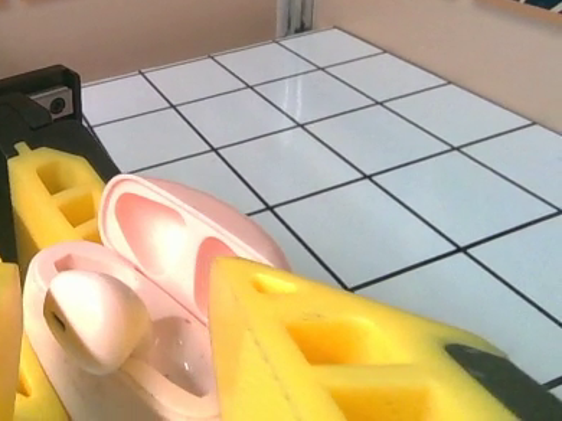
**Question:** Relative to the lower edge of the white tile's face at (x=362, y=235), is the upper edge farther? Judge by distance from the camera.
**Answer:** yep

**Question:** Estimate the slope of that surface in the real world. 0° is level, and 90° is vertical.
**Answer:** 0°

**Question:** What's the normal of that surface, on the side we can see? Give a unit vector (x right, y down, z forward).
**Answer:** x=0.06, y=-0.77, z=-0.63

